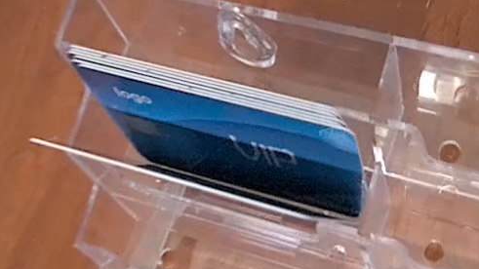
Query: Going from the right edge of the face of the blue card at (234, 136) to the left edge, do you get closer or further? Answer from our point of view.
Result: further
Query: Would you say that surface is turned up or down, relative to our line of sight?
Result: down
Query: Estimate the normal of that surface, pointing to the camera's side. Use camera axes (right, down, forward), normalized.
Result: [-0.39, 0.82, -0.43]
